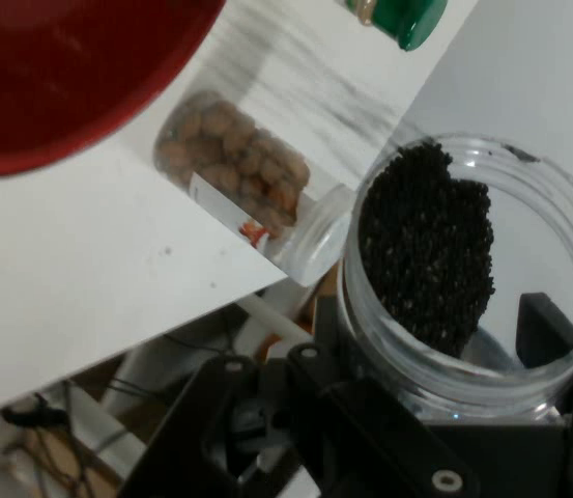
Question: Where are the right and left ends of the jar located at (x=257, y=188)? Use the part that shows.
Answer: (x=340, y=255) and (x=169, y=115)

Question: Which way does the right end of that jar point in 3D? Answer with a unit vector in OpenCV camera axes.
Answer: (0.74, 0.62, -0.25)

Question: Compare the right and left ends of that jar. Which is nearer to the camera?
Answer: Right

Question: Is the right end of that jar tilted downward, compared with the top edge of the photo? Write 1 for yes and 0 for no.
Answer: 1

